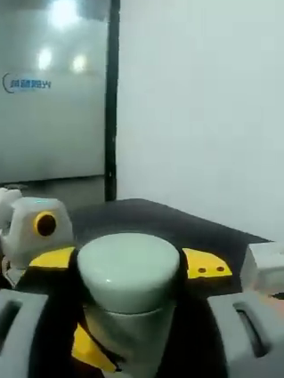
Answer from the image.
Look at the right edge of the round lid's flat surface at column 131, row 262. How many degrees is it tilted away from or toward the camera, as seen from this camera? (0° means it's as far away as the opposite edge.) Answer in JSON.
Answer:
{"direction": "none", "degrees": 0}
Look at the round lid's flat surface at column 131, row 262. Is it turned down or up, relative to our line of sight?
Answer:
up
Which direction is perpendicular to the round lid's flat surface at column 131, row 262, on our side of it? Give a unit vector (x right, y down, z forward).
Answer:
[0.01, -0.95, -0.32]
